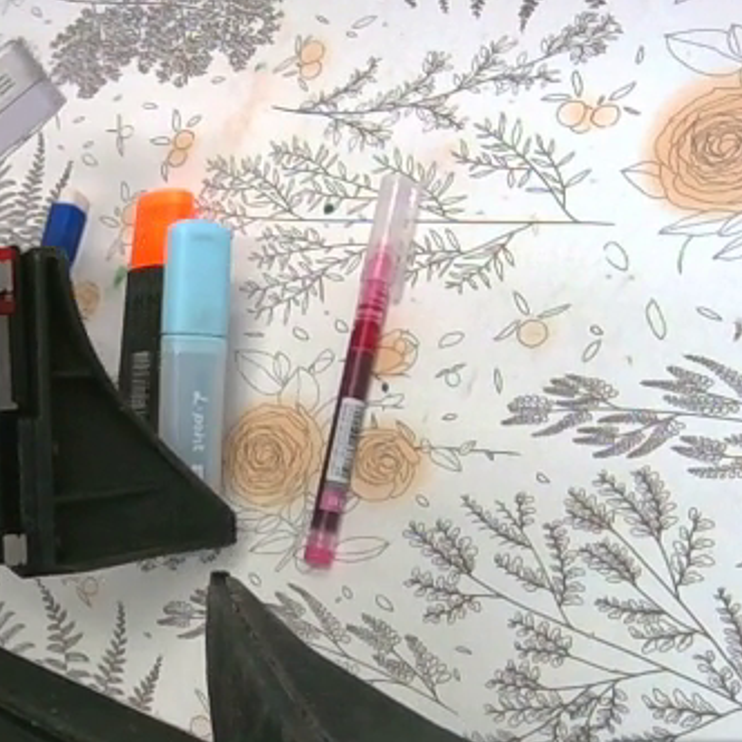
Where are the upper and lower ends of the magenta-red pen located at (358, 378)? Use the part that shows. (405, 176) and (313, 565)
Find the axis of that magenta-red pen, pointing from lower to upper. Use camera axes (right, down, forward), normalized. [0.20, -0.95, 0.25]
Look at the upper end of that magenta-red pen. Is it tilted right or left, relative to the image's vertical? right
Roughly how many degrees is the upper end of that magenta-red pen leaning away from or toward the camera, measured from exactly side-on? 15 degrees away
